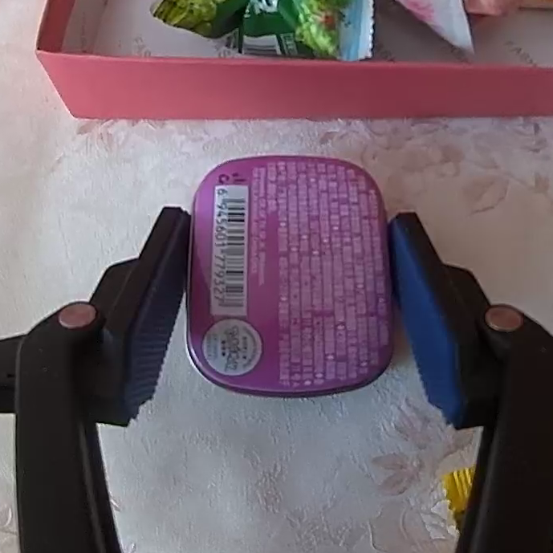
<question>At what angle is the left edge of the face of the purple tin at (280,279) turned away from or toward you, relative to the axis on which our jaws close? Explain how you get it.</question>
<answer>Normal (right, down, forward): [0.01, -0.16, -0.99]
Line between the fingertips: [1.00, 0.00, 0.00]
Result: 0°</answer>
